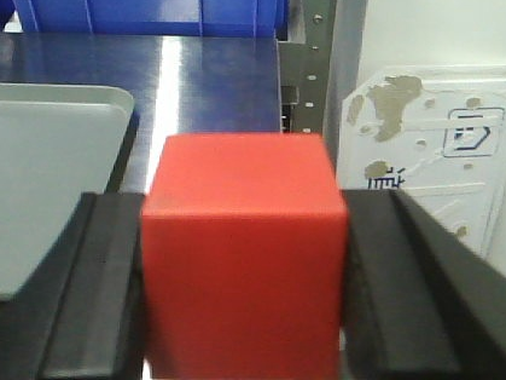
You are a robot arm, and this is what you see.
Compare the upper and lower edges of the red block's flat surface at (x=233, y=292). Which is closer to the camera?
the upper edge

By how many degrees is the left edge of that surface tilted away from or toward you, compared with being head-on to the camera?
6 degrees toward me

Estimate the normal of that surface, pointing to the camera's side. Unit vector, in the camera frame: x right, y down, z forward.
x=0.10, y=0.56, z=-0.82

